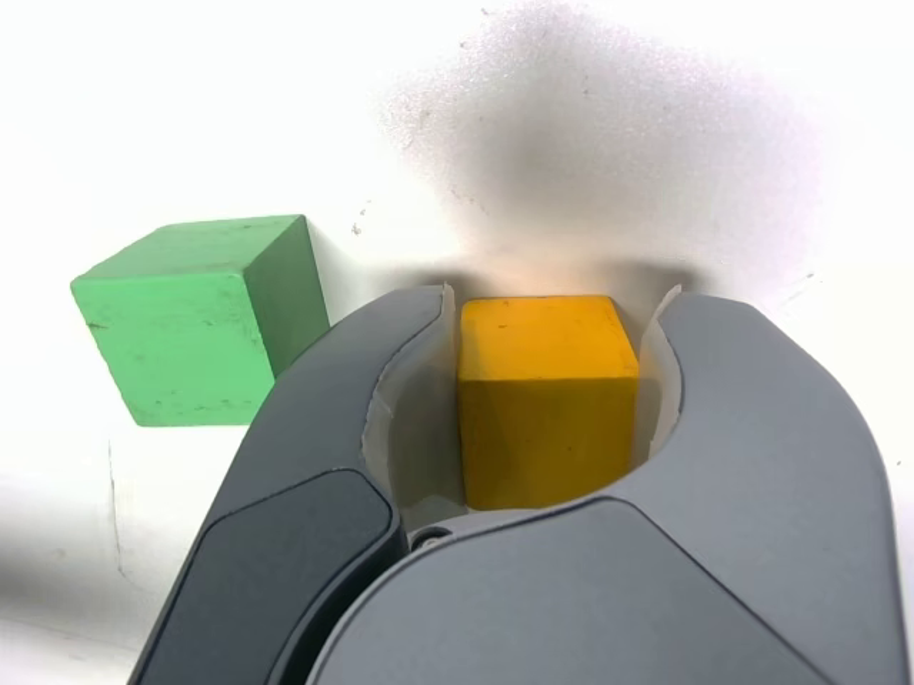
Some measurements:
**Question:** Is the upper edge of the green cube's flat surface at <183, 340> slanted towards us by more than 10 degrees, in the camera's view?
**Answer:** Yes

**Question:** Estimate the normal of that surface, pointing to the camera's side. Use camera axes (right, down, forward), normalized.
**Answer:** x=-0.07, y=0.48, z=-0.87

